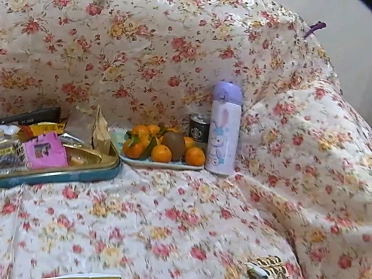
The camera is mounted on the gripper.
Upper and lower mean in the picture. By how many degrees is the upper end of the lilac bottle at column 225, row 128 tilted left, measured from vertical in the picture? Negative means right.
-7
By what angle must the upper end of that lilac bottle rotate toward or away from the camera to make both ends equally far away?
0 degrees
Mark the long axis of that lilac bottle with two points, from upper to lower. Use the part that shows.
column 229, row 82 and column 218, row 174
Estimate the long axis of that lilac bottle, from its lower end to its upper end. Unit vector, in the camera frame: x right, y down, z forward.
x=0.14, y=-0.99, z=-0.06
